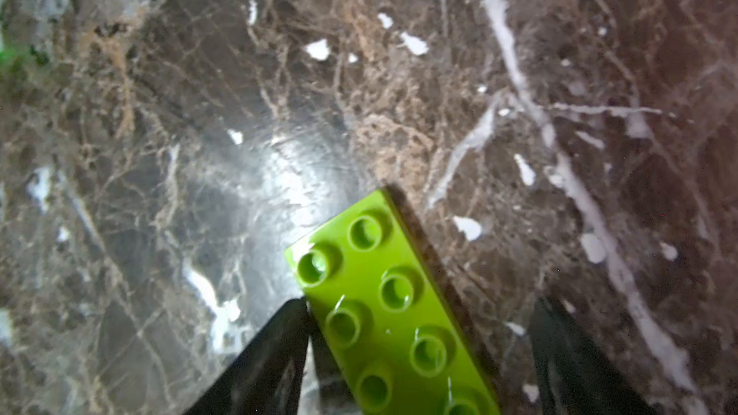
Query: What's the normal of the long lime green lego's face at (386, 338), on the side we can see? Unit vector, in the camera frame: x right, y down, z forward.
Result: x=-0.16, y=0.11, z=-0.98
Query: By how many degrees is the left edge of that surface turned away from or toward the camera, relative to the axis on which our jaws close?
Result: 2° away from the camera
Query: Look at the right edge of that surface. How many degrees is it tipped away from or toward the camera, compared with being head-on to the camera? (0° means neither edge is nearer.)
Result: 6° toward the camera
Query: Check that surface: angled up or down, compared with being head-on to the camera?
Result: down
